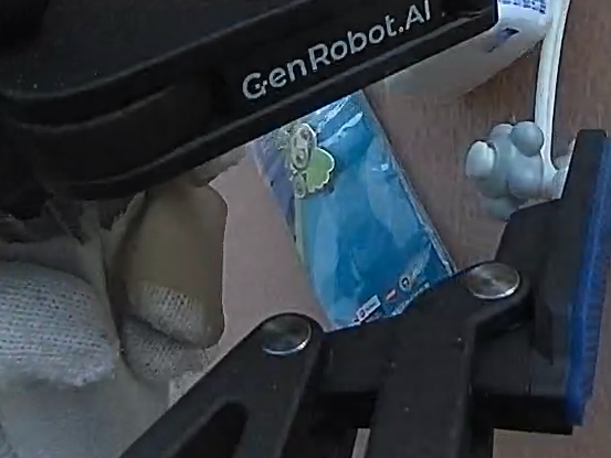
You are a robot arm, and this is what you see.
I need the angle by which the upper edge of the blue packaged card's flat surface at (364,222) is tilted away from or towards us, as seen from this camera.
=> away by 1 degree
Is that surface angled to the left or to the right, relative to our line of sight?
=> left
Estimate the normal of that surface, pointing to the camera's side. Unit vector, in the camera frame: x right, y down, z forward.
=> [-0.76, -0.01, -0.65]
